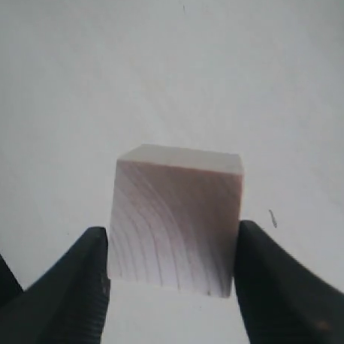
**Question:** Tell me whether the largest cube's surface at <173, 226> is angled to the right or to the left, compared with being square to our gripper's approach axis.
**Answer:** left

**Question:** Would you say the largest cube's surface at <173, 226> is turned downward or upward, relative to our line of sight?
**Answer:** down

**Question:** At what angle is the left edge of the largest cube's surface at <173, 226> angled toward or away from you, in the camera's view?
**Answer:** 9 deg away

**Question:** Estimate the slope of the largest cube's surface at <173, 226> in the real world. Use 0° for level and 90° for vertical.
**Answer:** 5 deg

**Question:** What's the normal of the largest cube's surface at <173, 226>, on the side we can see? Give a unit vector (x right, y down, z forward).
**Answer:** x=-0.15, y=0.12, z=-0.98

